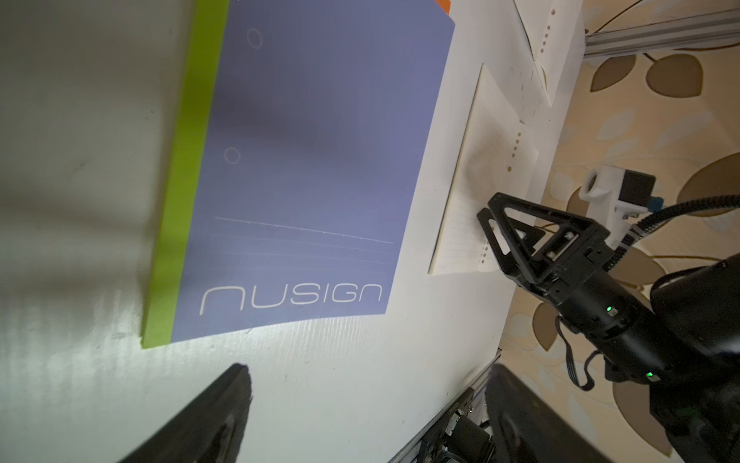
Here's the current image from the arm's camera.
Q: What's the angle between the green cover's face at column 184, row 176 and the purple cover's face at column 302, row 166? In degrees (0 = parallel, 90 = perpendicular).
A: 1 degree
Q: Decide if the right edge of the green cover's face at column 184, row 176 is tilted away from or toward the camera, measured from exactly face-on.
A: away
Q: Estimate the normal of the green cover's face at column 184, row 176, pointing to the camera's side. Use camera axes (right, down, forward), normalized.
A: (0.72, 0.25, -0.64)
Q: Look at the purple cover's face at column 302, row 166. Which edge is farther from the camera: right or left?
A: right
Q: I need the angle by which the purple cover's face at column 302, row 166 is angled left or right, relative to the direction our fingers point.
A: 45 degrees right
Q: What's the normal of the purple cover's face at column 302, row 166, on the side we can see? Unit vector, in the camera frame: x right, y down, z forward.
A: (0.71, 0.26, -0.66)
